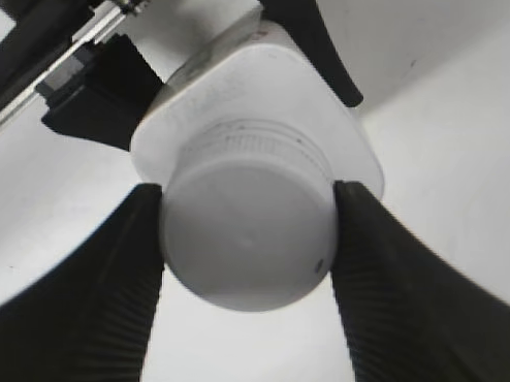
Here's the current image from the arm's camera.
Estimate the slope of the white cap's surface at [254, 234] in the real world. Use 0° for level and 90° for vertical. 4 degrees
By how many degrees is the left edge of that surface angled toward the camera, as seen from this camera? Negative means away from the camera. -5
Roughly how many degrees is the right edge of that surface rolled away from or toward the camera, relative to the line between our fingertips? 6 degrees toward
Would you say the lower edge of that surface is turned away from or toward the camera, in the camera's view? away
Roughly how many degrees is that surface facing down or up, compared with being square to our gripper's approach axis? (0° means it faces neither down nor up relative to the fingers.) 9 degrees up
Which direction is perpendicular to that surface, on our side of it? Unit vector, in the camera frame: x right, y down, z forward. [-0.08, 0.40, -0.91]
